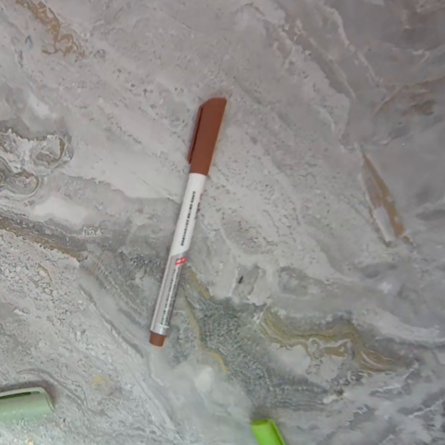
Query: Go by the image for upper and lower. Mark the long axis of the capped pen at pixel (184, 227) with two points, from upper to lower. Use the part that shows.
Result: (216, 96) and (154, 346)
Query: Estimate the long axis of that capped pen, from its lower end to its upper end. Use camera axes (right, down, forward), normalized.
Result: [0.23, -0.97, 0.08]
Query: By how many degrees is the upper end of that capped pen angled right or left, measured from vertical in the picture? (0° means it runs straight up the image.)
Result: 14° right
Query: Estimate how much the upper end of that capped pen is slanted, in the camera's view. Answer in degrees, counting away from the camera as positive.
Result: 3
